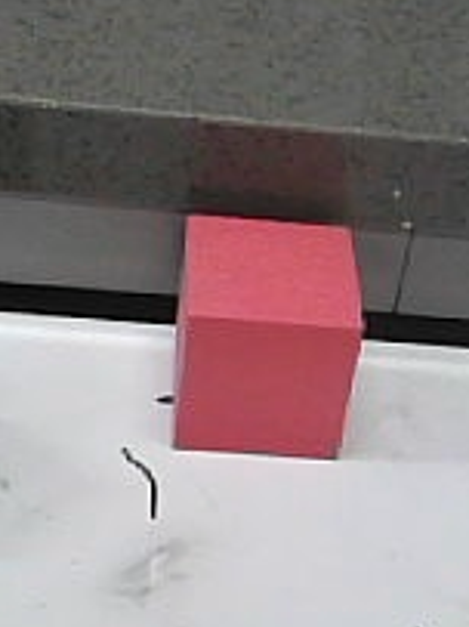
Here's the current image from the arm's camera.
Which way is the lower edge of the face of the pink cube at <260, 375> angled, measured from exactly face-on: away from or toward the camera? Away.
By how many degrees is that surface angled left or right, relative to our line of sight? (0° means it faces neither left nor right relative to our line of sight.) 1 deg right.
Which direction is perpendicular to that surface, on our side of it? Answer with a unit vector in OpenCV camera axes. [0.00, 0.63, -0.78]
